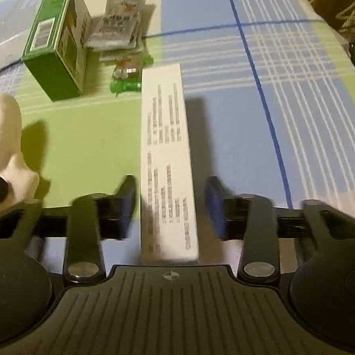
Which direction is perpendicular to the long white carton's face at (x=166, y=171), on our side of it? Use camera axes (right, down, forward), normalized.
x=-0.13, y=-0.46, z=-0.88
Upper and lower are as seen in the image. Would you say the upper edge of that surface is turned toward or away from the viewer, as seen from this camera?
Away
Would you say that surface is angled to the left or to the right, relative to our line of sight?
Left
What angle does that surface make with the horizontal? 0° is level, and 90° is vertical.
4°
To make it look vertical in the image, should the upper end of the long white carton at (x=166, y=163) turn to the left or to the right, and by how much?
Turn it 3° right
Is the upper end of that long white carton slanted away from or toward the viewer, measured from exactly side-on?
Away
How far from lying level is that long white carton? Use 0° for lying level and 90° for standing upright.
4°
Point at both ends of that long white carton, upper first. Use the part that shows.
(x=160, y=64) and (x=172, y=262)
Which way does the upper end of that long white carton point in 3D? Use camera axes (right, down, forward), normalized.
x=-0.07, y=-0.88, z=0.47
